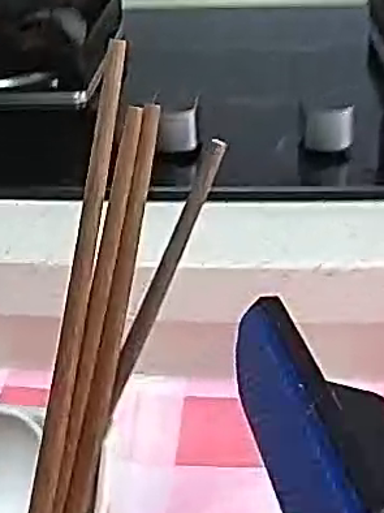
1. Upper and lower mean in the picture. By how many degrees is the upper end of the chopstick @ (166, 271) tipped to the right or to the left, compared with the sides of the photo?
23 degrees right
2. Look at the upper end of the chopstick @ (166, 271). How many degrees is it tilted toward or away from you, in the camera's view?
3 degrees toward
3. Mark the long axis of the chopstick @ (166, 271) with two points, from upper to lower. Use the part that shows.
(220, 140) and (108, 400)
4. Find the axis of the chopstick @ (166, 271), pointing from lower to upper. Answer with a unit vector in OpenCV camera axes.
(0.39, -0.92, -0.03)
